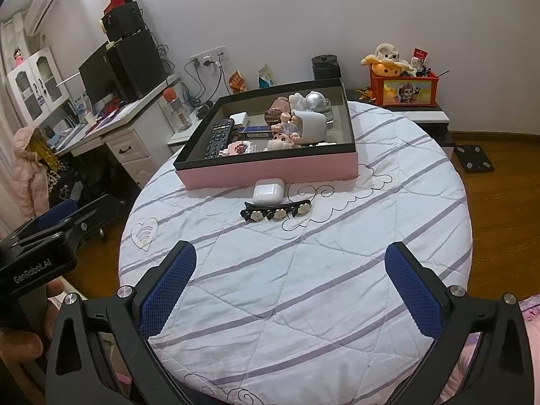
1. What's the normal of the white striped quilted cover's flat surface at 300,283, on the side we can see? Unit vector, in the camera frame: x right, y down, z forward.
[-0.27, -0.62, -0.73]
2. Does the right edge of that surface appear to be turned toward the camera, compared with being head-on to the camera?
Yes
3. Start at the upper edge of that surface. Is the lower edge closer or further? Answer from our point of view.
Closer
